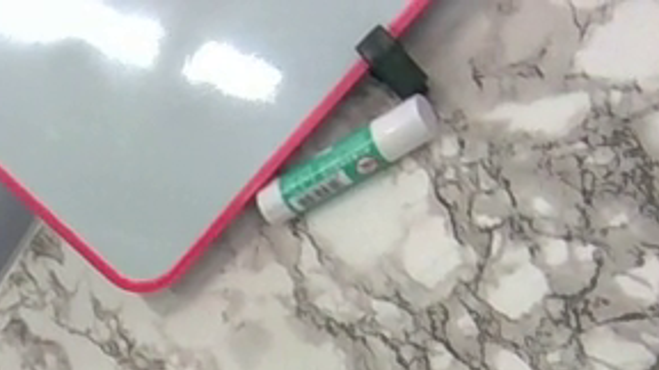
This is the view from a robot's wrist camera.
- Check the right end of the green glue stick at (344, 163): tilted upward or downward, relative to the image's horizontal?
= Up
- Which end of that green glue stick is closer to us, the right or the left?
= Right
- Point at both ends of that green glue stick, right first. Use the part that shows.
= (434, 112) and (261, 211)
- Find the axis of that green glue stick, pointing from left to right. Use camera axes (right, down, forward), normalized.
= [0.83, -0.43, -0.36]
